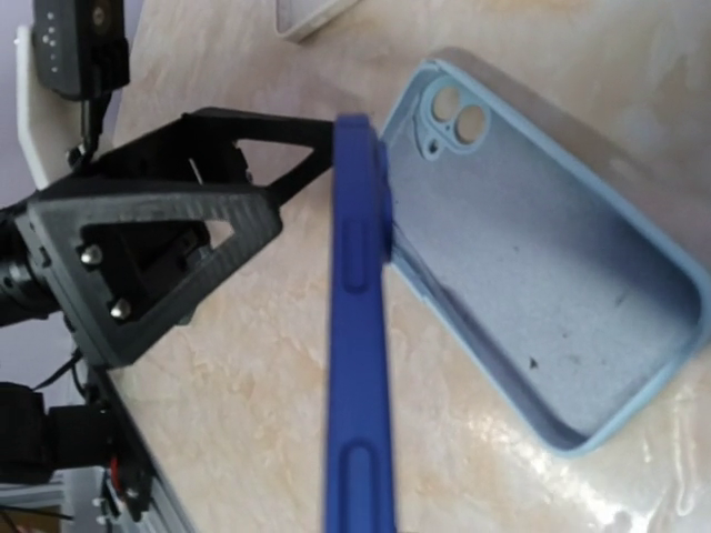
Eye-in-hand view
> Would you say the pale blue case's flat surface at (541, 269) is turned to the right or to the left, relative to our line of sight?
Left.
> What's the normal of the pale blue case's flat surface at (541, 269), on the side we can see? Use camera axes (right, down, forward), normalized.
x=-0.76, y=-0.05, z=-0.65
